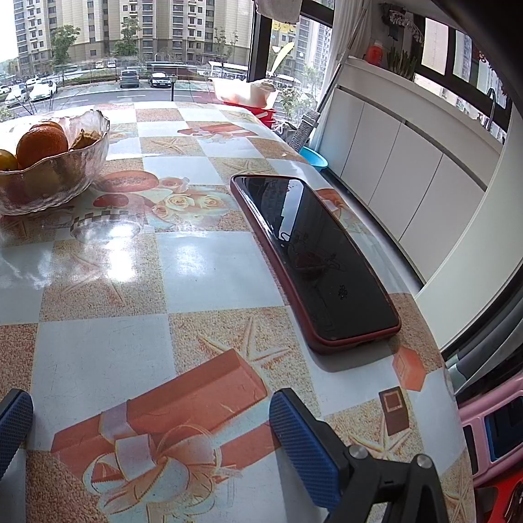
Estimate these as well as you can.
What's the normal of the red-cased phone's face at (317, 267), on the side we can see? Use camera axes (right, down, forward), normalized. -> x=0.25, y=-0.70, z=-0.67
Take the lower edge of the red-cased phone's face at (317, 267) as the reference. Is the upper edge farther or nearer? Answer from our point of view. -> farther
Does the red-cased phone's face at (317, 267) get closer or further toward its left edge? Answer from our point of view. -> closer
